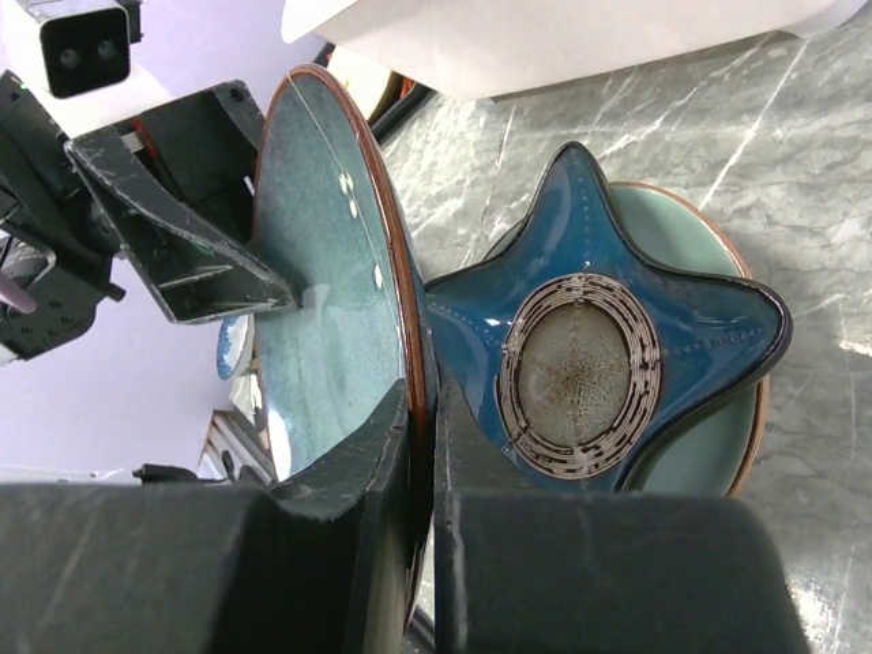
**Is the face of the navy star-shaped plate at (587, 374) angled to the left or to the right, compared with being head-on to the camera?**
To the left.

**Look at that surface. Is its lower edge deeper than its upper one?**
Nope.

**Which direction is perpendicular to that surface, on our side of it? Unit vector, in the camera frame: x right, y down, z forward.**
x=-0.80, y=-0.18, z=-0.58

